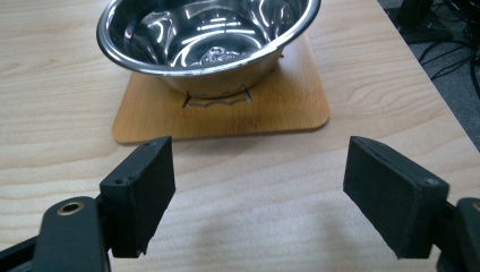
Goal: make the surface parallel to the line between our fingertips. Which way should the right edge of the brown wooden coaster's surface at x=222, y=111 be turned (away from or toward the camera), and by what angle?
Turn it 7 degrees away from the camera
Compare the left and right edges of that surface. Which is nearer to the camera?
The right edge
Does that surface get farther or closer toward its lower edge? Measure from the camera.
Closer
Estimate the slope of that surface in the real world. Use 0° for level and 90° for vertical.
0 degrees
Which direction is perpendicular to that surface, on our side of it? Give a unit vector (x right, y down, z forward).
[-0.12, -0.57, -0.82]
